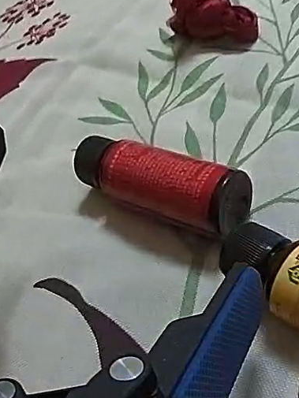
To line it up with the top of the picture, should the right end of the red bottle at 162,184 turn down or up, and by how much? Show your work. Ends: right 250,213; left 75,154
Result: turn it 19° up
